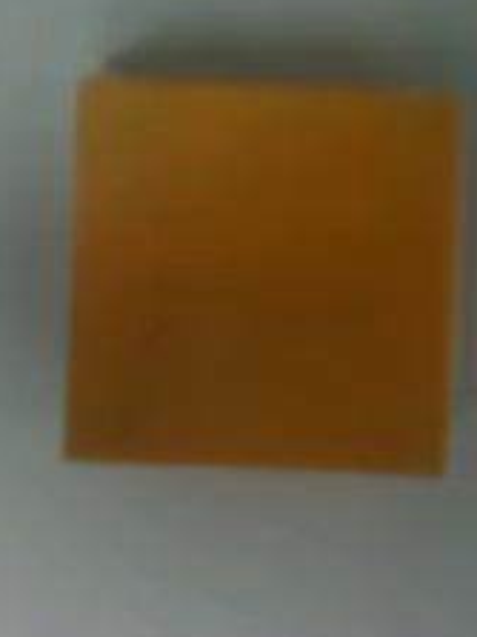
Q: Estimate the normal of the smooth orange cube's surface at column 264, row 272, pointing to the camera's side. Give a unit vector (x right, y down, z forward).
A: x=0.00, y=0.15, z=-0.99
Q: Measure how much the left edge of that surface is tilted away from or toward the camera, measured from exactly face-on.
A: toward by 1°
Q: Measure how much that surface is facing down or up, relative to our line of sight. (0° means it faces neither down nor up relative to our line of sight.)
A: down by 7°
